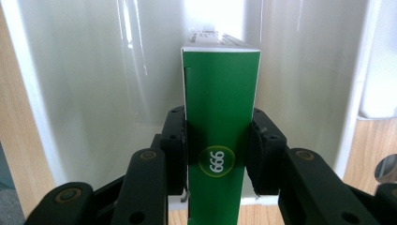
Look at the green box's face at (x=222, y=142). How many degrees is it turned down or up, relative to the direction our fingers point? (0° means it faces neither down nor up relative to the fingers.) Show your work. Normal (right, down, forward): (0.03, 0.34, -0.94)
Fingers: (-0.01, -0.31, 0.95)
Result: Down by 2 degrees.
